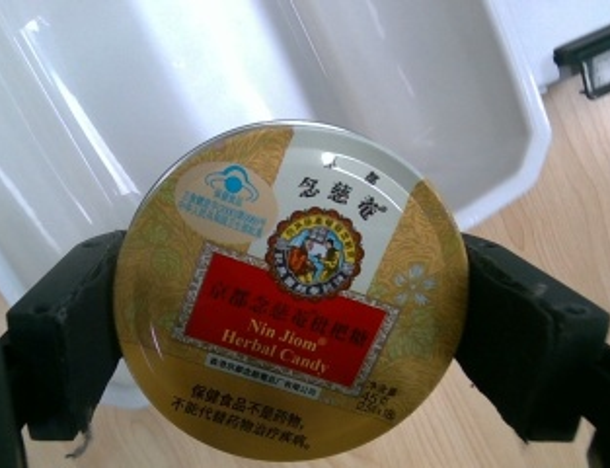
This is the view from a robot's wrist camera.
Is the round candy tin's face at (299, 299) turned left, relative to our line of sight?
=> no
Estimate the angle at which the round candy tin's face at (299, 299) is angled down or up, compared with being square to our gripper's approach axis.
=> 6 degrees up
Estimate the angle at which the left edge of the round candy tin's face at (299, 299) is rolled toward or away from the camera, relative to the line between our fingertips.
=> 2 degrees toward the camera
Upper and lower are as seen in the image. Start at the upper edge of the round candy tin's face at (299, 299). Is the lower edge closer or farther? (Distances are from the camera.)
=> farther
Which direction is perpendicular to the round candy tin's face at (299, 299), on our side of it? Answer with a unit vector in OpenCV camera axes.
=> [0.17, 0.21, -0.96]
